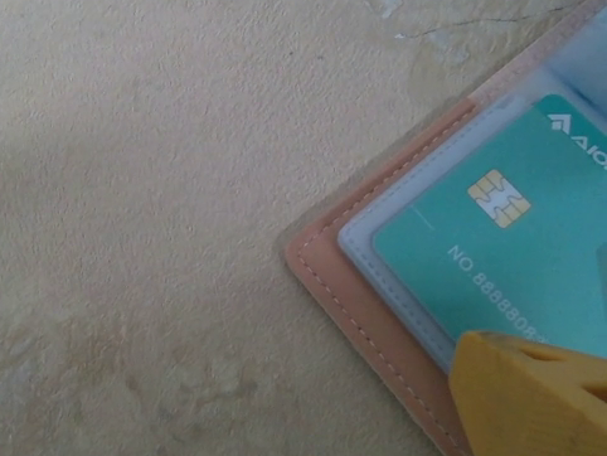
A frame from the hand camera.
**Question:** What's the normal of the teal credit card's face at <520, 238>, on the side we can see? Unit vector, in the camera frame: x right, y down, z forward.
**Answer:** x=0.04, y=-0.12, z=-0.99

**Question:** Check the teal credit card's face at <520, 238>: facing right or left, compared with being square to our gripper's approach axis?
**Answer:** Left

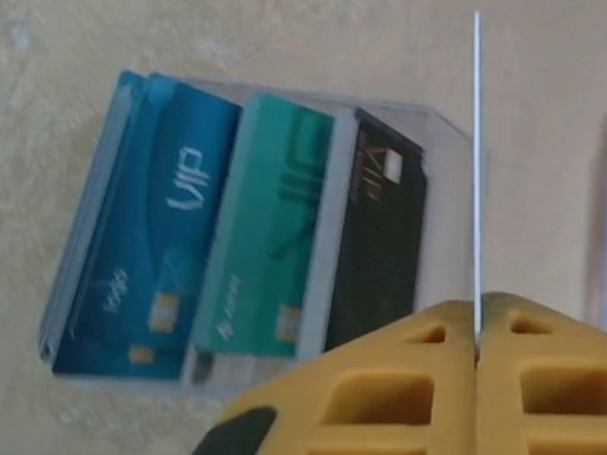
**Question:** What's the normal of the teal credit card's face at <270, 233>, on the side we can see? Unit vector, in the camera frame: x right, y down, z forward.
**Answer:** x=0.53, y=-0.07, z=-0.85

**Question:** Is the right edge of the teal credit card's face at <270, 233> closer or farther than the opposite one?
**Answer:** Farther

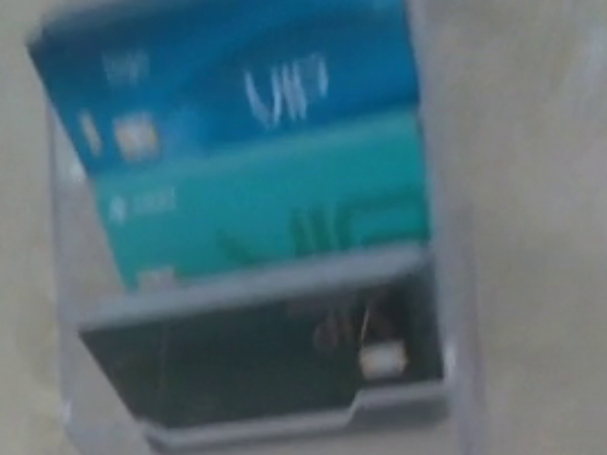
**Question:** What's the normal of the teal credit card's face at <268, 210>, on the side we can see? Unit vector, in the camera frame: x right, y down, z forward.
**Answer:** x=-0.20, y=0.23, z=-0.95

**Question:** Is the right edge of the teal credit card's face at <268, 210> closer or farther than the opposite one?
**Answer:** Closer

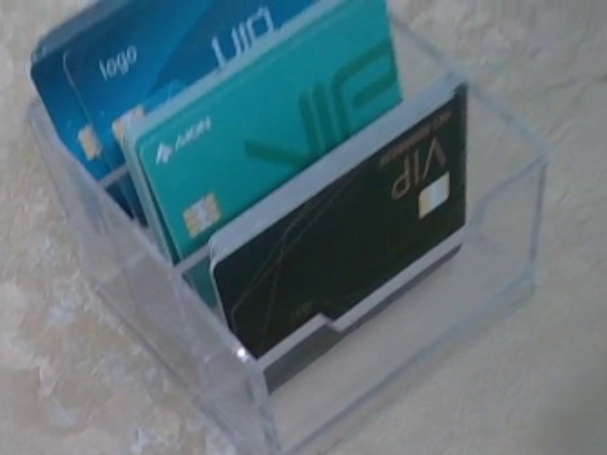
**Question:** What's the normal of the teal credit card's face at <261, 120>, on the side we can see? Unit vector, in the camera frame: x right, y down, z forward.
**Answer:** x=0.61, y=0.12, z=-0.78

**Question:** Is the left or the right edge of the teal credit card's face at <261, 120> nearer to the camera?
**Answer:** Left

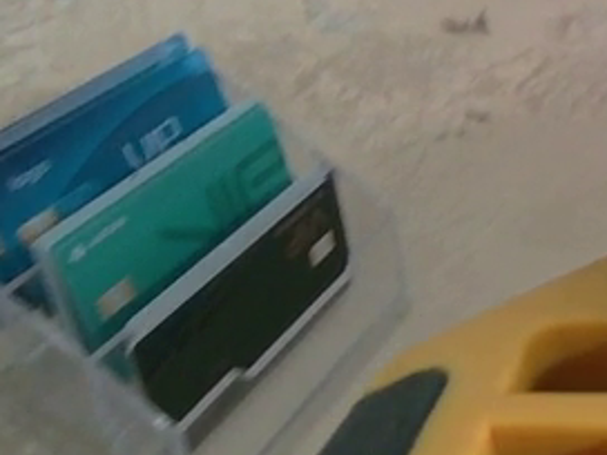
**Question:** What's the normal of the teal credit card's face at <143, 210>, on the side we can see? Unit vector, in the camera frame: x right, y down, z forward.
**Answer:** x=0.69, y=0.10, z=-0.72

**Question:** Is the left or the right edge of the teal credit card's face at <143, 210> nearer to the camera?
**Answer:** Left

